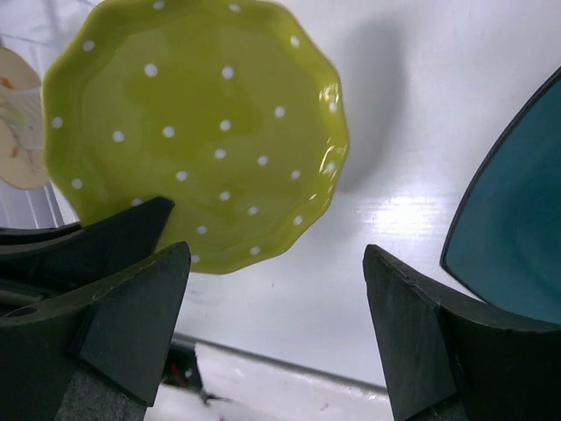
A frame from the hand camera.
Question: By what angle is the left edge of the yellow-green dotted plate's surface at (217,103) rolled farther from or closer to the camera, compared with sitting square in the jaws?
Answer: Closer by 9 degrees.

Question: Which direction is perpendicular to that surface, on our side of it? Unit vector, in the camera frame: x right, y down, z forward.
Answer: (0.12, 0.38, -0.92)

